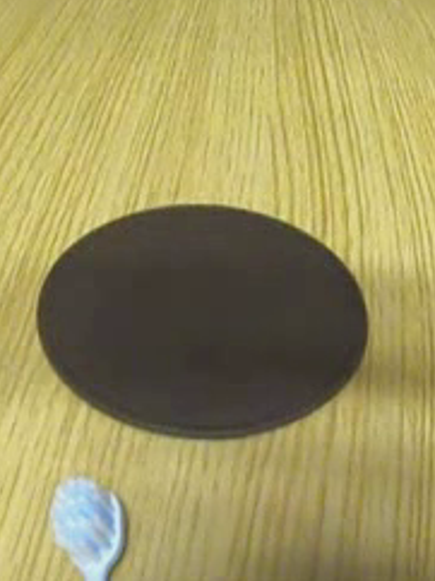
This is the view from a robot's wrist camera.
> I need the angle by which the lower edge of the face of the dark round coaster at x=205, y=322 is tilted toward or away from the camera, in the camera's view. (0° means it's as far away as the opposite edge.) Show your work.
Normal (right, down, forward): (0.04, -0.69, -0.73)
Result: toward by 41 deg
